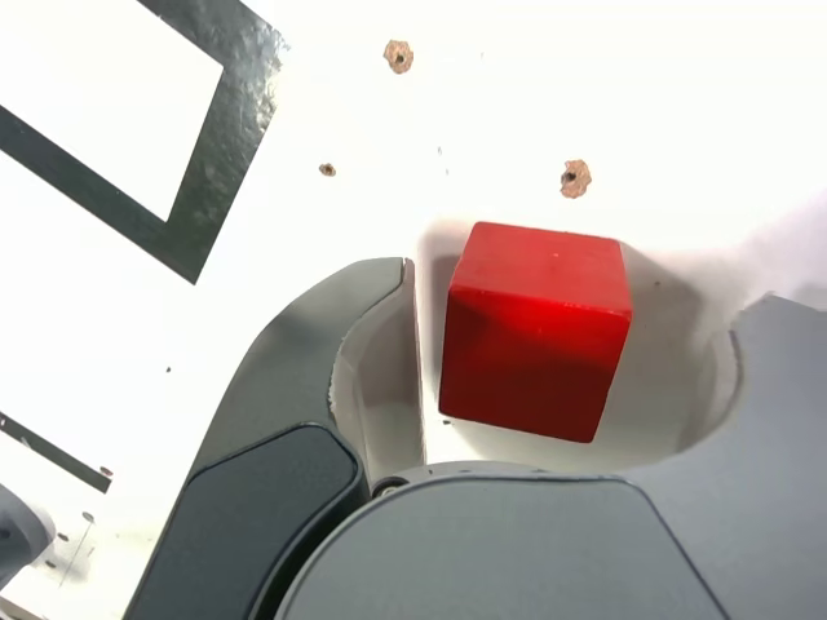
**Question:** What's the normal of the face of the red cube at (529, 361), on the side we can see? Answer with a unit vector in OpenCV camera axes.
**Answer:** [-0.26, 0.44, -0.86]

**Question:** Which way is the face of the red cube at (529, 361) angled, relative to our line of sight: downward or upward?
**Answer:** Down

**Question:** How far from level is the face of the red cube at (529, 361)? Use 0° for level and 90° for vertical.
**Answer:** 5°

